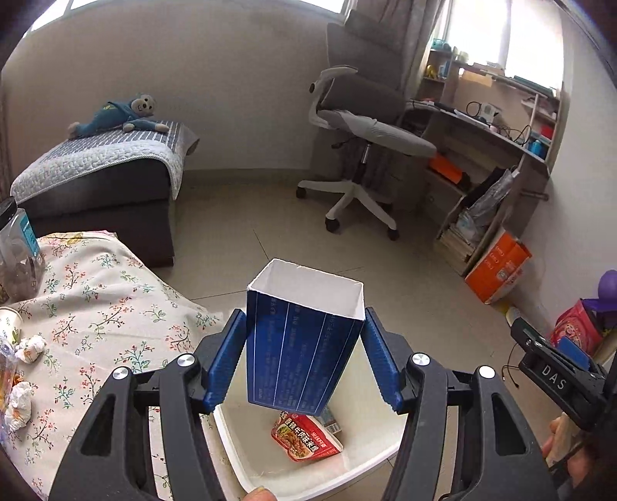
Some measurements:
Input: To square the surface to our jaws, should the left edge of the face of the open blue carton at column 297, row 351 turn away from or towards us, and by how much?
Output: turn it towards us by 5°
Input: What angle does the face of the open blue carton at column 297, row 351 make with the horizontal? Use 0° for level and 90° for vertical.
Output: 77°
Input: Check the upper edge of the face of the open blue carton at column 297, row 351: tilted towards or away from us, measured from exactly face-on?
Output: towards us
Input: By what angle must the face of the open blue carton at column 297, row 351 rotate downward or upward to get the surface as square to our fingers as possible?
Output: turn it upward by 9°
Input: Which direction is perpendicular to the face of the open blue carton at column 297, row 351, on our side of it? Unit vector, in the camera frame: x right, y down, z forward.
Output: (-0.06, 0.39, -0.92)
